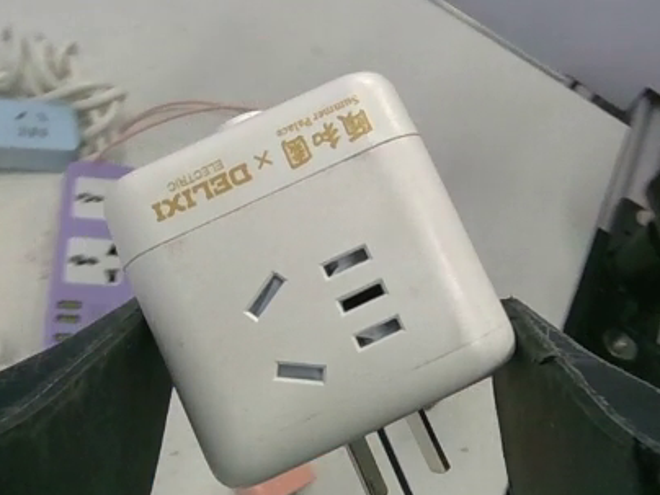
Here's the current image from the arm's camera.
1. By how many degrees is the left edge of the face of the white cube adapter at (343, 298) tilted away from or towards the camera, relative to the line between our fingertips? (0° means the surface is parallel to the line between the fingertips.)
Away by 1°.
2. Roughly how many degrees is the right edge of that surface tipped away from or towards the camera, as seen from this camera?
Towards by 3°.
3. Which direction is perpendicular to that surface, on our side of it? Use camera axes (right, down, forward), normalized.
[-0.06, -0.10, -0.99]
